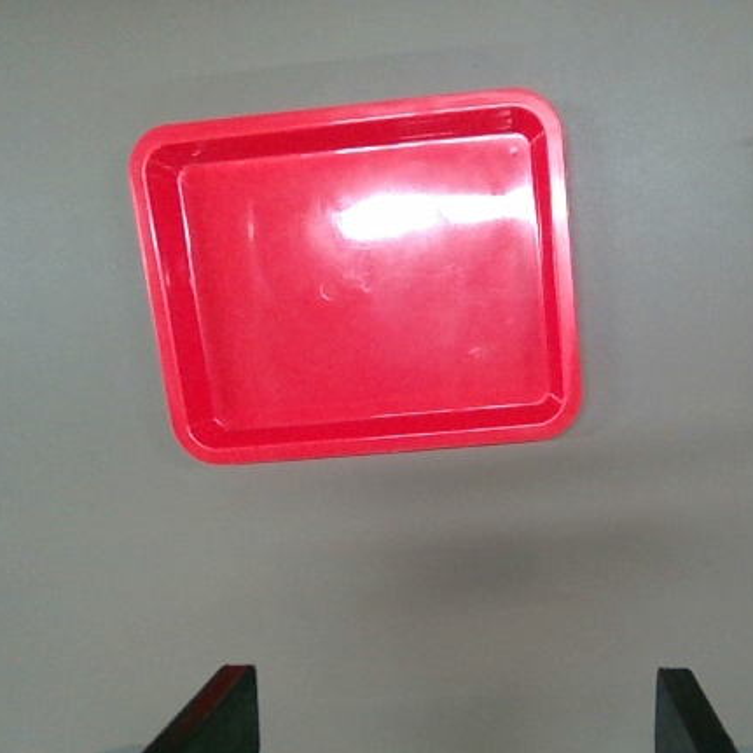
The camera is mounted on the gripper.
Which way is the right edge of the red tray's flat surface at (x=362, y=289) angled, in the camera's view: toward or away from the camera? Toward
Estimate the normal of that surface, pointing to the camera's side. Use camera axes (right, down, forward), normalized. [-0.21, 0.10, -0.97]
